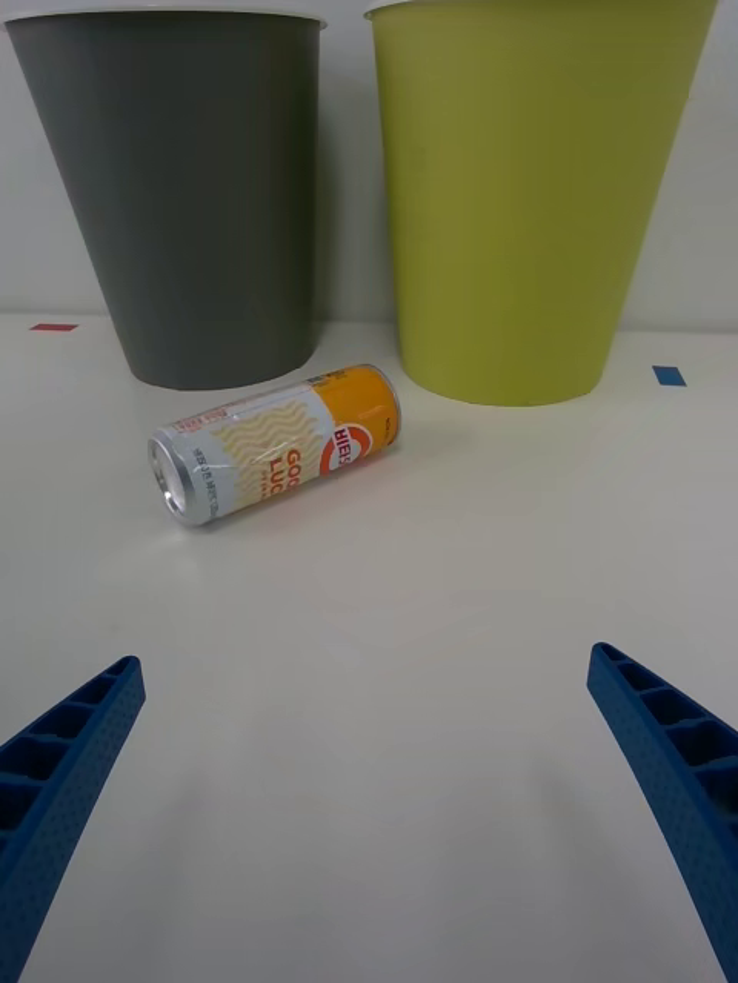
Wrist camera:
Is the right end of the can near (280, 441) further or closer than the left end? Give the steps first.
Ends: right (396, 397); left (159, 487)
Axis, left to right (right, down, forward): [0.79, -0.37, 0.50]
Result: Further.
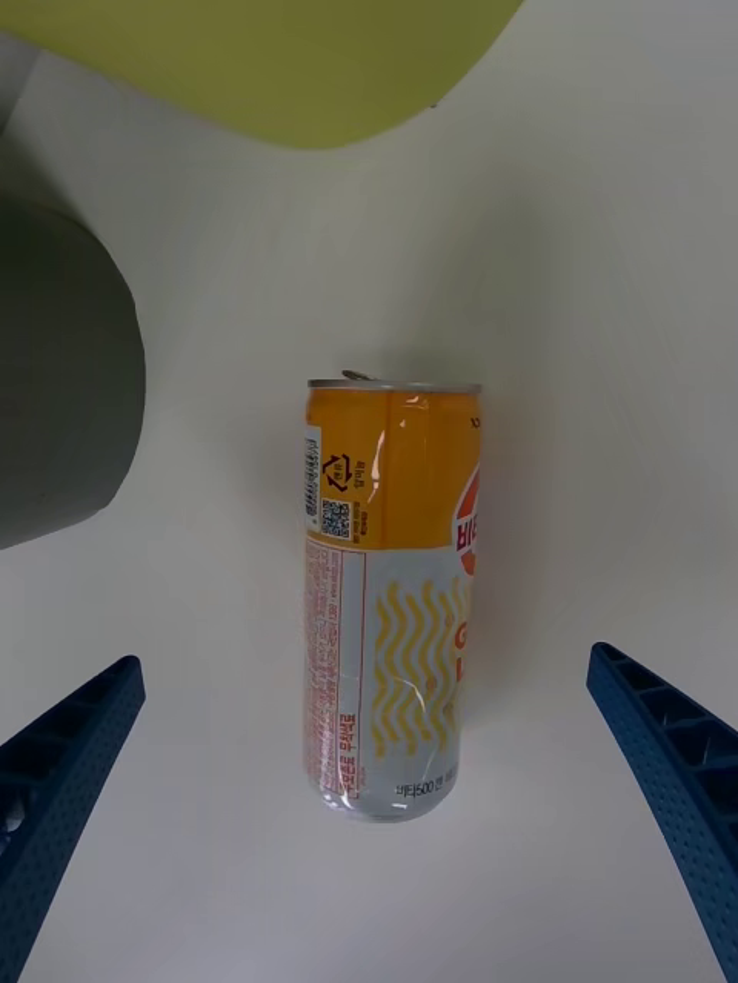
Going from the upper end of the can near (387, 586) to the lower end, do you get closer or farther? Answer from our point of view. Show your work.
Ends: lower (380, 820); upper (394, 374)
Axis, upper to lower (right, down, forward): [-0.02, 0.98, 0.17]
Result: Farther.
